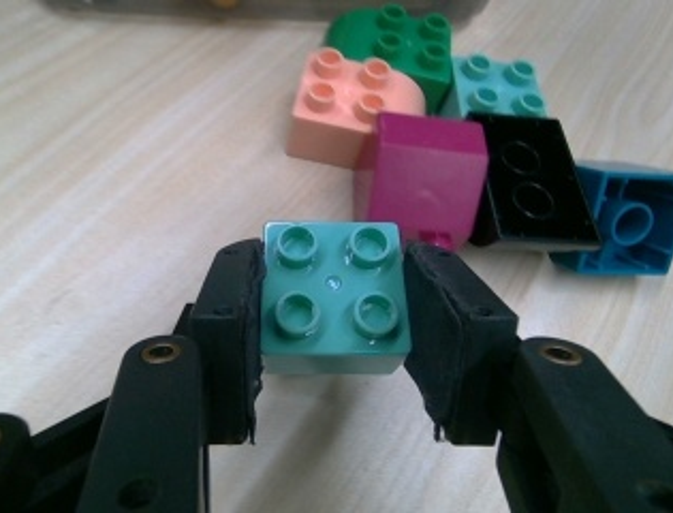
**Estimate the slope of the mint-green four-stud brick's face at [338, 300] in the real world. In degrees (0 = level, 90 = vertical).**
8 degrees.

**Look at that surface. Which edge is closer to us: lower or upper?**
The lower edge.

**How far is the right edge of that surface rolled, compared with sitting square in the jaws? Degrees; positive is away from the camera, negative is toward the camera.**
-1

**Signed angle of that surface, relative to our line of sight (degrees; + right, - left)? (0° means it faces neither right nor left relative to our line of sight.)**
4

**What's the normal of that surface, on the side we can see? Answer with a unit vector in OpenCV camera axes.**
[0.05, -0.48, -0.88]

